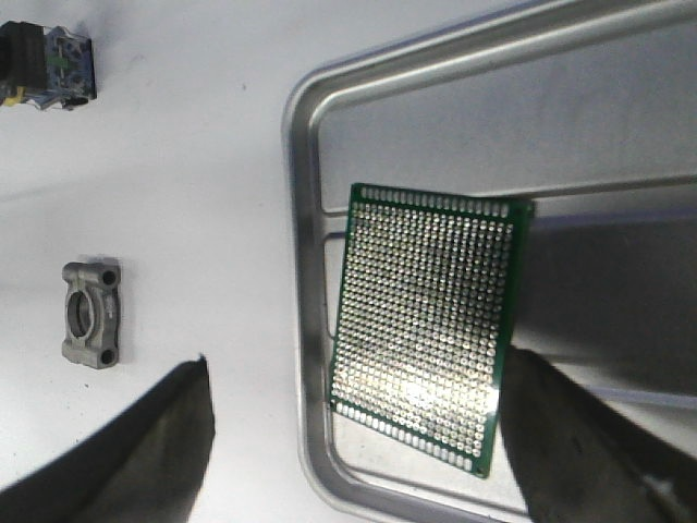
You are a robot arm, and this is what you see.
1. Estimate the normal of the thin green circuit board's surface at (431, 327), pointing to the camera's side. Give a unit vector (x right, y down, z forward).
(-0.60, 0.05, -0.80)
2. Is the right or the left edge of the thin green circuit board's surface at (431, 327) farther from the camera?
the left edge
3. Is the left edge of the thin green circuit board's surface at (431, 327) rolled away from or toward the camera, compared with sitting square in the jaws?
away from the camera
